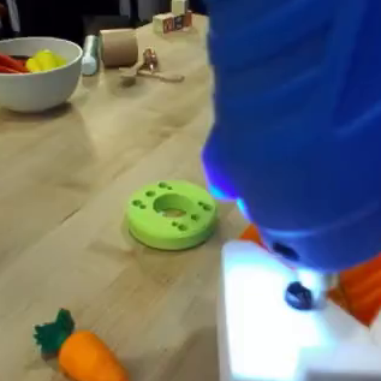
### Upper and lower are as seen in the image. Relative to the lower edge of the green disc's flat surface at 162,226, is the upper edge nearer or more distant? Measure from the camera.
more distant

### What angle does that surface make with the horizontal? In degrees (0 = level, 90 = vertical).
1 degree

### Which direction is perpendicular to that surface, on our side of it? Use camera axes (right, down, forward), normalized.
[0.03, -0.80, -0.60]

